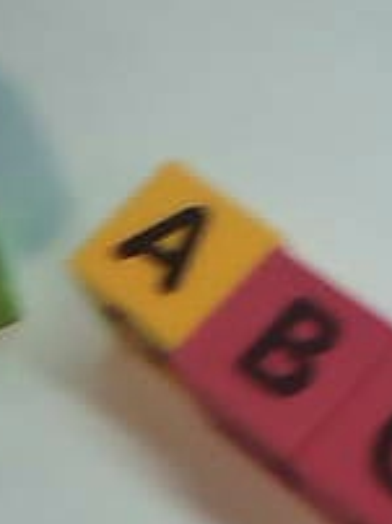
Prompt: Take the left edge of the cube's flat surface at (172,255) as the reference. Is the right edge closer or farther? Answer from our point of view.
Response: Closer.

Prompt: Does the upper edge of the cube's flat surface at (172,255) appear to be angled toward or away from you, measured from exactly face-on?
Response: Away.

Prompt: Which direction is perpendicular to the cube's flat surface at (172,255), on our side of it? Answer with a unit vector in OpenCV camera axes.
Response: (-0.26, -0.51, -0.82)

